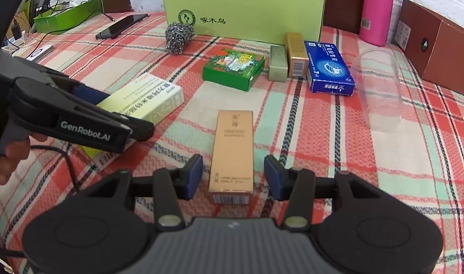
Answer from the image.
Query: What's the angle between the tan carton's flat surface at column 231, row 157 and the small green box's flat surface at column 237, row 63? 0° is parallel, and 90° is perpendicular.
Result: 1°
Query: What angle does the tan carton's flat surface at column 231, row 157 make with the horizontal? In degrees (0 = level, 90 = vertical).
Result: 1°
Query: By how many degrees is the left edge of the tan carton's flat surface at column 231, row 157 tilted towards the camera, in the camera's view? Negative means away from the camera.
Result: -2
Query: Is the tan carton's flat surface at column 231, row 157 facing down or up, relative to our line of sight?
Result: Up
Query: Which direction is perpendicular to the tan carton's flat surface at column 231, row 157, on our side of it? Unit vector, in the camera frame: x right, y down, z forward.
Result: x=-0.03, y=-0.64, z=-0.77
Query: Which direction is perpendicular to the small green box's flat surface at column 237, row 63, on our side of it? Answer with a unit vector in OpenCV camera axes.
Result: x=-0.01, y=-0.65, z=-0.76
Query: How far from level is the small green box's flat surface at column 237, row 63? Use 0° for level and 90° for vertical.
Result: 1°
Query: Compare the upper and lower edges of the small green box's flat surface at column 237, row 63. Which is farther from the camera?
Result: The upper edge
